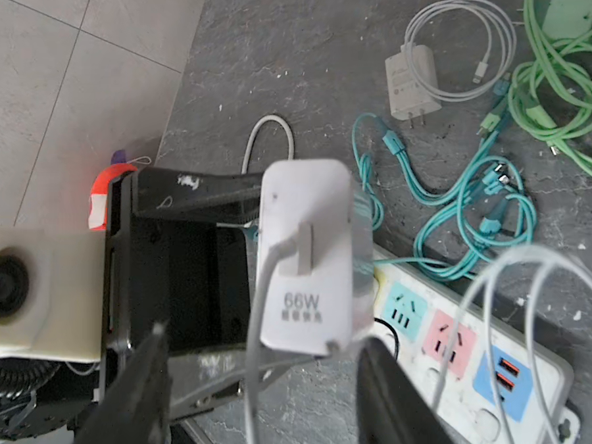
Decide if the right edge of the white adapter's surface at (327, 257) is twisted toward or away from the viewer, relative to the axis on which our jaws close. Toward.
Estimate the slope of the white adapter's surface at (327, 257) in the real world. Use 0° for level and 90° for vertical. 28 deg.
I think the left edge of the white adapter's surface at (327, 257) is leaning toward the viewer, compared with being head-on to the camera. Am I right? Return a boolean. False
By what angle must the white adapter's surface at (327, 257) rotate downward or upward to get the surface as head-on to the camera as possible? Turn it 2 deg down.
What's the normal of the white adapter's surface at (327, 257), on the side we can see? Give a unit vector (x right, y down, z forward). (-0.25, -0.11, -0.96)
